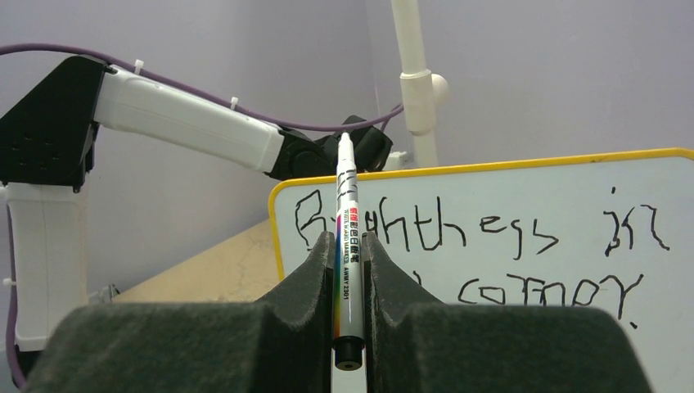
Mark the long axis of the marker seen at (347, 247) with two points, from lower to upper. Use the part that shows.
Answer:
(348, 370) and (346, 133)
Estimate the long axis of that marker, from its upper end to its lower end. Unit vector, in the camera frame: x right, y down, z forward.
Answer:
x=0.00, y=0.58, z=-0.82
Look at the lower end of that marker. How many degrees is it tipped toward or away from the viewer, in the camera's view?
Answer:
53° toward the viewer
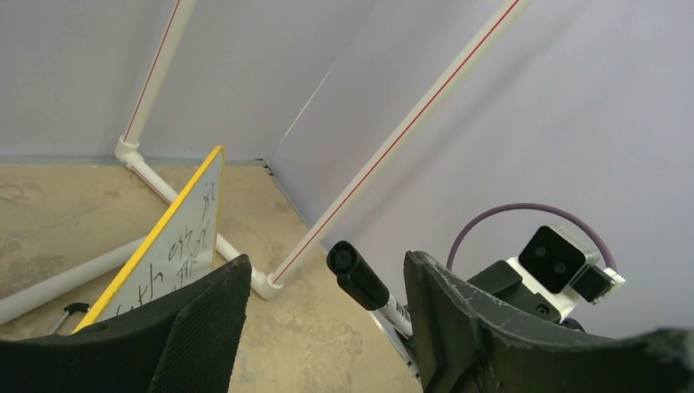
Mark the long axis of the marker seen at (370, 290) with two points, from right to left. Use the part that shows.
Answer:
(413, 333) and (329, 250)
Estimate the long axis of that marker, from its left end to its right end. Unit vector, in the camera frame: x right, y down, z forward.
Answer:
x=0.43, y=0.57, z=0.70
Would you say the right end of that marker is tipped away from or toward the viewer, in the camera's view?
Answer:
away from the viewer
